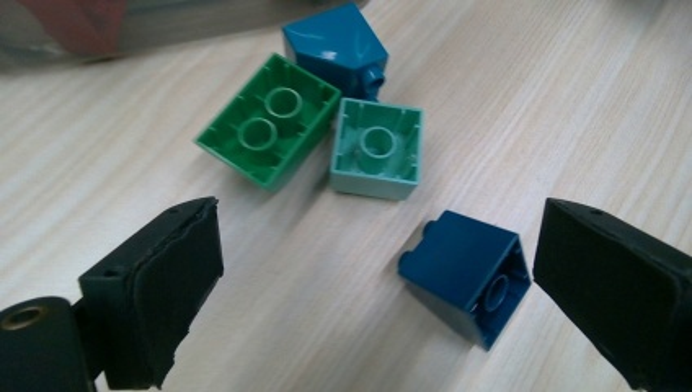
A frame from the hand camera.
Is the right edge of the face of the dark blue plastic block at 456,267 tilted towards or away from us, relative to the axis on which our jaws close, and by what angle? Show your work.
Normal (right, down, forward): x=-0.47, y=-0.63, z=-0.62
Line between the fingertips: x=1.00, y=0.01, z=0.00
Result: 28 degrees towards.
